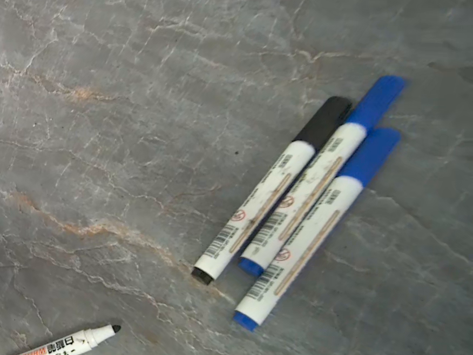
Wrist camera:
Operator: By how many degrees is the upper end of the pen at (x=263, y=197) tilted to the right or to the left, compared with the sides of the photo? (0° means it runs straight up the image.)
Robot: 39° right.
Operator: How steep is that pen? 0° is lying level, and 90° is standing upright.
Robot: 1°.
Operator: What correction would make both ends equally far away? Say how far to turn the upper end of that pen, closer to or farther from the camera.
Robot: Turn it 24° closer to the camera.
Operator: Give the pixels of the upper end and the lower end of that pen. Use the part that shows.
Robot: (x=343, y=97) and (x=198, y=279)
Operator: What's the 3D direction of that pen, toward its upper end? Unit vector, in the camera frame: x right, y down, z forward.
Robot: (0.51, -0.76, 0.39)
